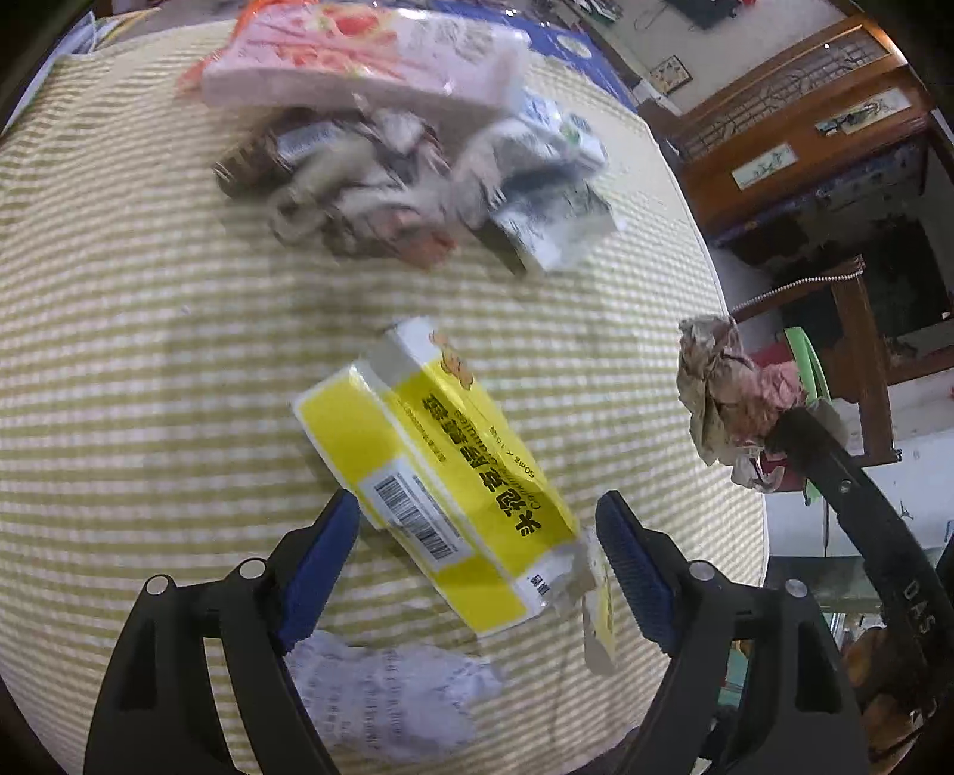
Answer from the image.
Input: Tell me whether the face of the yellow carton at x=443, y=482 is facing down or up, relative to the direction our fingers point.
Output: Up.
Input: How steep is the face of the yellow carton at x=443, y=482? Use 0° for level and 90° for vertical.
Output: 25 deg.
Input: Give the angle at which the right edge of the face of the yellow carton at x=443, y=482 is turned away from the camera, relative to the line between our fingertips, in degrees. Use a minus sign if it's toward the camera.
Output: 5
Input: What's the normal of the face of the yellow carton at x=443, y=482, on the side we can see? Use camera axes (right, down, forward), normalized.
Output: x=0.10, y=0.05, z=-0.99
